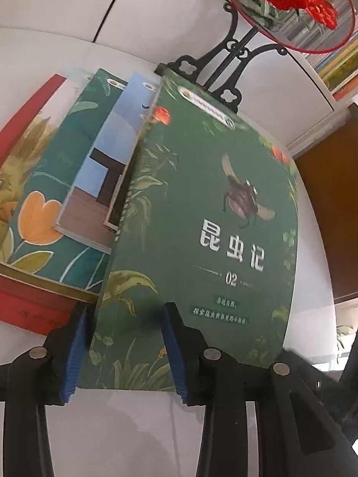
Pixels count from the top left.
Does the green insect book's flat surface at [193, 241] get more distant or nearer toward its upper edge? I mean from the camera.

more distant

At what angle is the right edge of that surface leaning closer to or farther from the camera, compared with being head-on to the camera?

farther from the camera by 37°

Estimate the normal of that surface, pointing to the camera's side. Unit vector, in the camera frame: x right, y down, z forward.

x=0.54, y=-0.13, z=-0.83

